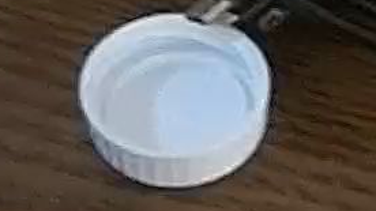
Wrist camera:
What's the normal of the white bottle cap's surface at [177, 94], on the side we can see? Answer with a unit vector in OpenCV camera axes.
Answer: x=-0.08, y=-0.55, z=-0.83
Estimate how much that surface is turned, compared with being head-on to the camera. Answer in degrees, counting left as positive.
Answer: 6
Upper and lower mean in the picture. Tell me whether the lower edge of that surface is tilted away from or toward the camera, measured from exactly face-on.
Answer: toward
